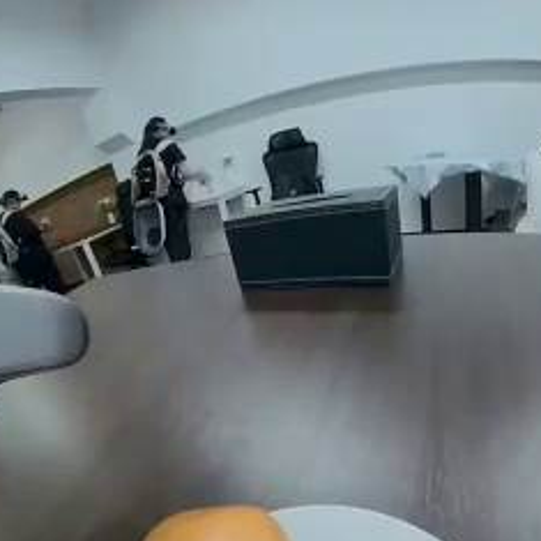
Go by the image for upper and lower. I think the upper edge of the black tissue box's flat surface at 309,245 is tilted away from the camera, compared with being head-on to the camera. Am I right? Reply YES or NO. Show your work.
Normal (right, down, forward): x=-0.43, y=0.33, z=-0.84
Result: NO
